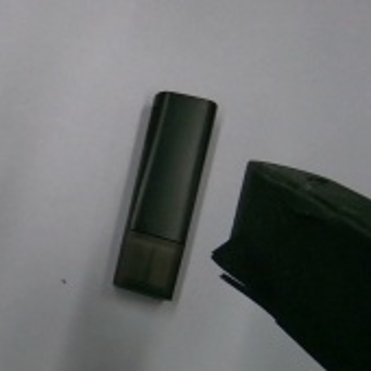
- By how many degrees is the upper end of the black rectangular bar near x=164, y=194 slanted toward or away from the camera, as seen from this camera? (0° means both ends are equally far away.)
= 18° away
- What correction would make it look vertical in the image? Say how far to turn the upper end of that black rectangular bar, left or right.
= turn it 12° left
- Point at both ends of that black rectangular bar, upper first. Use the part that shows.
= x=185, y=94 and x=144, y=293
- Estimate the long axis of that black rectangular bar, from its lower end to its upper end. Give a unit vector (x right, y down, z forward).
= x=0.17, y=-0.93, z=0.32
